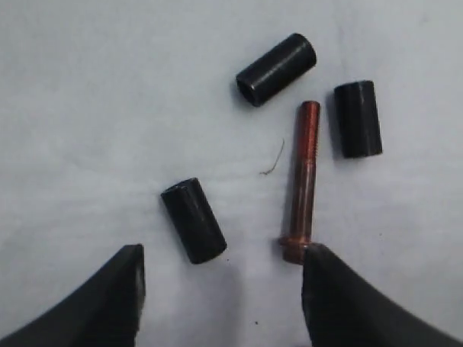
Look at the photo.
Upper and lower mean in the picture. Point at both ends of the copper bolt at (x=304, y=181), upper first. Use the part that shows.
(x=311, y=101) and (x=297, y=264)
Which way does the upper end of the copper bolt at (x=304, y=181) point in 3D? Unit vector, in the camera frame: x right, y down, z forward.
x=0.09, y=-1.00, z=0.00
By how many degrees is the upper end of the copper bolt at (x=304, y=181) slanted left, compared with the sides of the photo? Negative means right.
-5
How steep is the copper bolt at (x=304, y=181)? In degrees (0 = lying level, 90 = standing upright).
4°.
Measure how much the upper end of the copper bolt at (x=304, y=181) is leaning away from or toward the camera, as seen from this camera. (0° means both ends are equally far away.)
0°.
